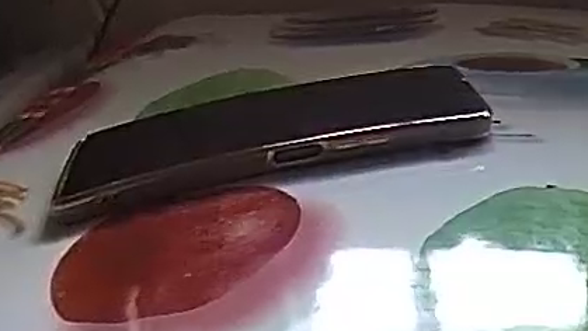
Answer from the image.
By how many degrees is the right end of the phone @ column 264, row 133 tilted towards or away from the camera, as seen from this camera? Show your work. Ends: right column 490, row 96; left column 44, row 197
Axis, left to right (right, down, forward): [0.98, -0.17, 0.06]
Result: 2 deg away
